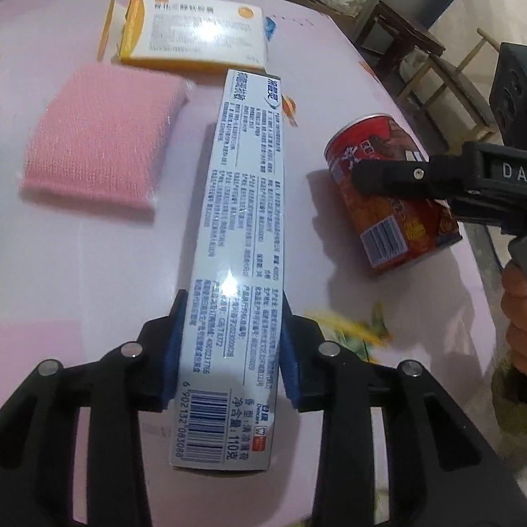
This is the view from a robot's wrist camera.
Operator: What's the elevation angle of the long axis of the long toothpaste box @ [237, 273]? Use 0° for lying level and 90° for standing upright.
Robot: 1°
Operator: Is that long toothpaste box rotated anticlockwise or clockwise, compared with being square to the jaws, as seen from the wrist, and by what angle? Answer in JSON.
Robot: {"direction": "clockwise", "degrees": 6}
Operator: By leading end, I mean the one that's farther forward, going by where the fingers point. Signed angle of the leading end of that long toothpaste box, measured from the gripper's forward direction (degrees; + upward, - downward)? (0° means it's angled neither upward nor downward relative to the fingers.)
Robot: 48
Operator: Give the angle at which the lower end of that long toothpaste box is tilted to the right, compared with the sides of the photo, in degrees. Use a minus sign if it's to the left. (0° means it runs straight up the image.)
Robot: -5
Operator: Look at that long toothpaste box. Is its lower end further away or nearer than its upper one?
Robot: nearer
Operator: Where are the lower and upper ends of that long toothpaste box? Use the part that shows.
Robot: [220, 471] and [251, 71]
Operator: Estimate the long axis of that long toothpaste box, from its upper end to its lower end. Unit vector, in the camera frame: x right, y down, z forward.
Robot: x=-0.04, y=0.94, z=-0.35
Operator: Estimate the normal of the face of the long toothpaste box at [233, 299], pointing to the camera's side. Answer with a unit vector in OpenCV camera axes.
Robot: x=0.26, y=-0.32, z=-0.91
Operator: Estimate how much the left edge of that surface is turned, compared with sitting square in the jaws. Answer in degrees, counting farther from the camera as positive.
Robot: -8
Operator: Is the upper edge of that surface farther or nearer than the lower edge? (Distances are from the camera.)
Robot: farther
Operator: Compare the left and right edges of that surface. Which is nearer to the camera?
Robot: left
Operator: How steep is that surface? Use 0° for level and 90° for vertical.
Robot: 5°
